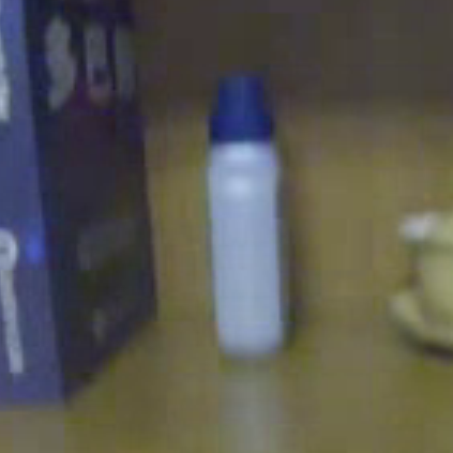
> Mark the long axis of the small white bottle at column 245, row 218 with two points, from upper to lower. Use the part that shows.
column 238, row 75 and column 252, row 361
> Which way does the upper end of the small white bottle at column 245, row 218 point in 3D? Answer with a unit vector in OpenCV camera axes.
(-0.04, -1.00, -0.05)
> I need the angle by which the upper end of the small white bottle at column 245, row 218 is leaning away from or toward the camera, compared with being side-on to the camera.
2 deg toward
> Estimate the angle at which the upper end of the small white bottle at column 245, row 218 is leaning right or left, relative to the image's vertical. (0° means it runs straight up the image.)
3 deg left
